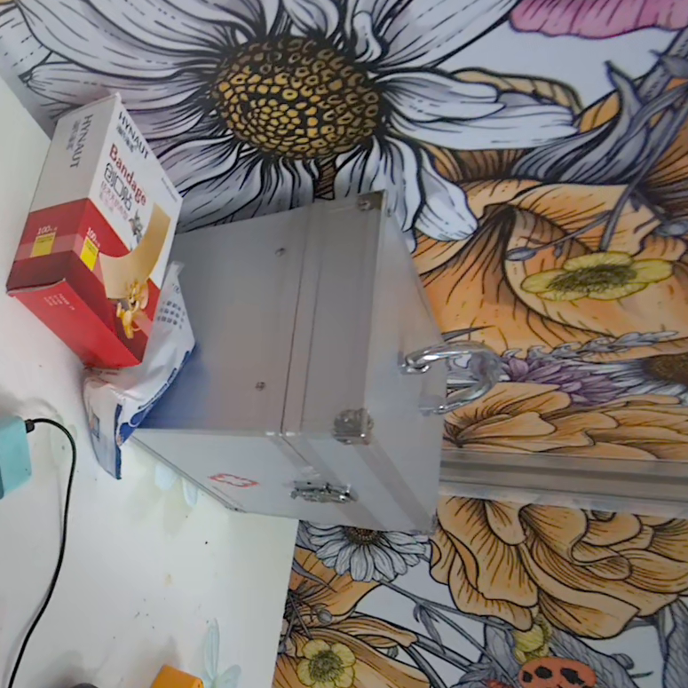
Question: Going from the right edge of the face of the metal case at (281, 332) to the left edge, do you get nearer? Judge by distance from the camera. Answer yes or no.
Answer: no

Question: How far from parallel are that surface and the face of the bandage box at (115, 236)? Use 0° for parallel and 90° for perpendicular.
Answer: 89 deg

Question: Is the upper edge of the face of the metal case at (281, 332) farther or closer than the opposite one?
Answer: farther

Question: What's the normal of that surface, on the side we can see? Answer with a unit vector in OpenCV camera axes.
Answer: x=-0.21, y=-0.40, z=-0.89

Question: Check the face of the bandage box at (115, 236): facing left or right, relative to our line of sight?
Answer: right

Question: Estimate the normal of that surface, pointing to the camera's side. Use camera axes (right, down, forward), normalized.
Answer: x=0.97, y=-0.02, z=-0.24

